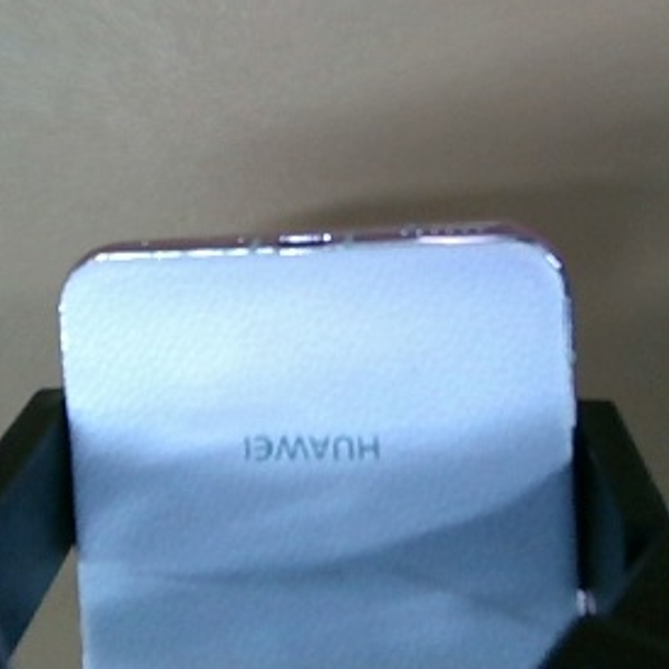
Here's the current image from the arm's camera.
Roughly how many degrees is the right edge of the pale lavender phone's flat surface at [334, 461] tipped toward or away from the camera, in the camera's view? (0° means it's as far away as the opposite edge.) 6° toward the camera.
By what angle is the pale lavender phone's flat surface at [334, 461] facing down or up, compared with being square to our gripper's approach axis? 7° up.
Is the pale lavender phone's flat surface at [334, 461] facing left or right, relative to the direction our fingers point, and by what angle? 3° left.
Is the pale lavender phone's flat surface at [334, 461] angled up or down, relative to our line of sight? Down.
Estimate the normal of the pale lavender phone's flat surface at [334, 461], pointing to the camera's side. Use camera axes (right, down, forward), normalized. (-0.10, 0.25, -0.96)
